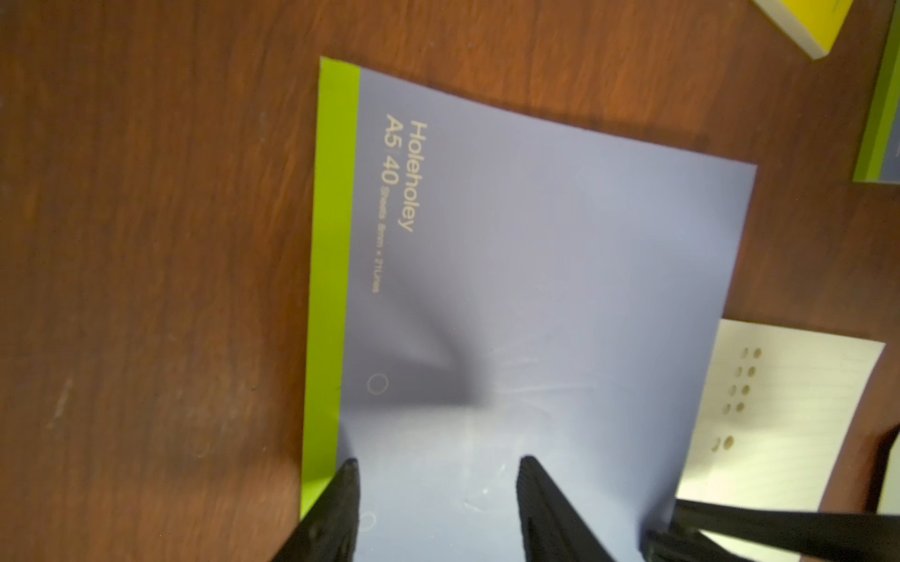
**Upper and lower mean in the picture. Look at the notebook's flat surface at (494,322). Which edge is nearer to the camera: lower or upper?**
The upper edge.

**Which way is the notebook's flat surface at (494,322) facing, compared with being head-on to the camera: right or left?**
Right.

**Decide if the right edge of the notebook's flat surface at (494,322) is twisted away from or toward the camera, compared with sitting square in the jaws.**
Away from the camera.

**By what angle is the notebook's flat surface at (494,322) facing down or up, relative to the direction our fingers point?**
16° up.

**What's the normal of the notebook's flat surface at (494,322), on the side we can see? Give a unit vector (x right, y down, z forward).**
x=0.32, y=0.16, z=-0.93

